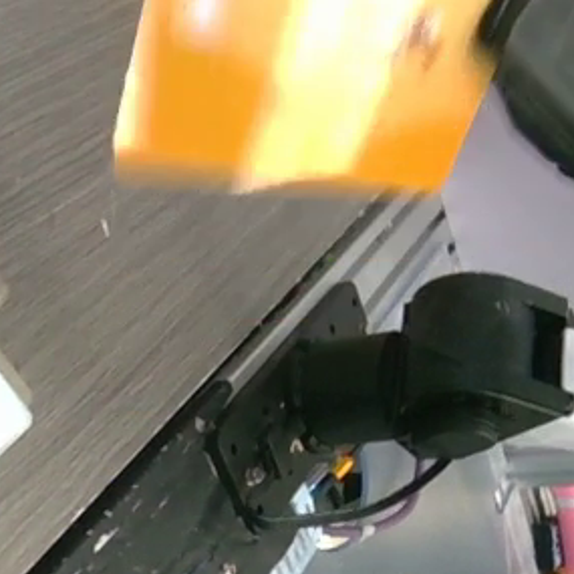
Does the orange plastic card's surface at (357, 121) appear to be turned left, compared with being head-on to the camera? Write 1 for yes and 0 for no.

0

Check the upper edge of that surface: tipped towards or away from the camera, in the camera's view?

Towards the camera.

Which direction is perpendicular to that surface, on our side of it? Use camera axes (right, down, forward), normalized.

x=0.69, y=0.32, z=-0.65

